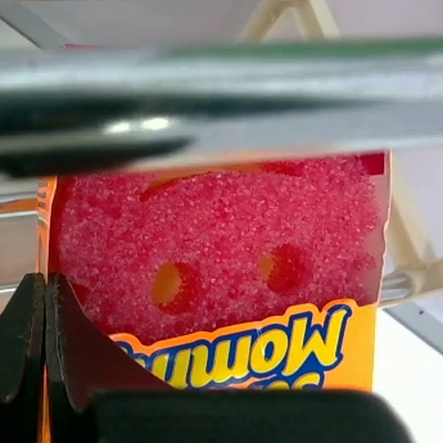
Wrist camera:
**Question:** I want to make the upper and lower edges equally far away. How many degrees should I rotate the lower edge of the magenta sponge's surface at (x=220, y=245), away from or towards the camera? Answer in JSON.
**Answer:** {"turn": "towards", "degrees": 7}

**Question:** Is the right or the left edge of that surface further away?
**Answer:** the right edge

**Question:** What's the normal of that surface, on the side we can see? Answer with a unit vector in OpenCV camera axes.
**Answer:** (0.46, 0.06, -0.89)

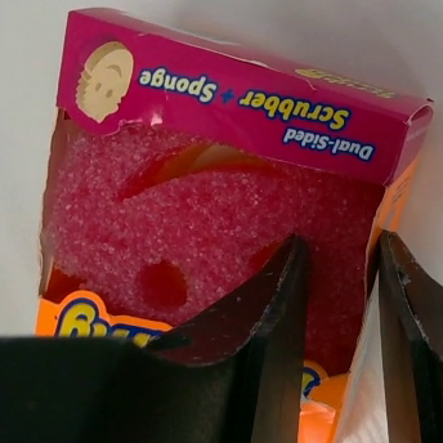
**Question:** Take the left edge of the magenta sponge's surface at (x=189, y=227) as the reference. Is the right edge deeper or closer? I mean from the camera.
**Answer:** closer

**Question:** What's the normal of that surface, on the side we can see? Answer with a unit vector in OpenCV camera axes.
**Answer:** (-0.45, 0.28, -0.85)

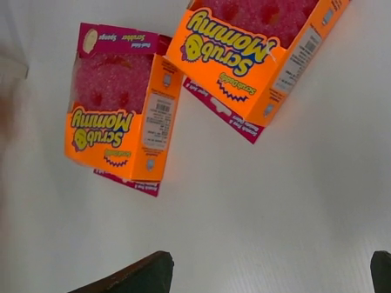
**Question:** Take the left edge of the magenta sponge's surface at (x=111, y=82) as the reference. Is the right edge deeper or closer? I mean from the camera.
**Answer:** closer

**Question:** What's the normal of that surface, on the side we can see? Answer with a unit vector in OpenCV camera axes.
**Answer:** (-0.60, -0.10, -0.80)

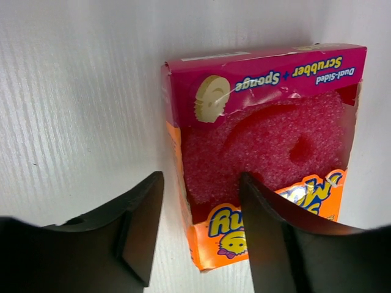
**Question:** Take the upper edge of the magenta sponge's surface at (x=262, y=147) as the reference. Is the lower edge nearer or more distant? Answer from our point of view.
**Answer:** more distant

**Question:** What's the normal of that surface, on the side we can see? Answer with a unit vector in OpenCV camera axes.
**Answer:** (0.21, 0.40, -0.89)

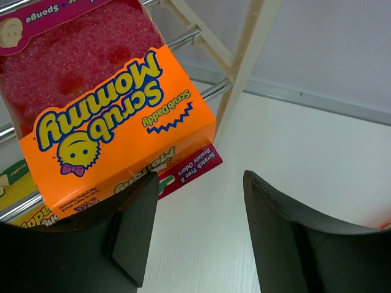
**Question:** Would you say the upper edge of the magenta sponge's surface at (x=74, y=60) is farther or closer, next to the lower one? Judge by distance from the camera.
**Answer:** farther

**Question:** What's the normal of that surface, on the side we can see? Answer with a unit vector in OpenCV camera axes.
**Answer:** (-0.03, -0.30, -0.95)

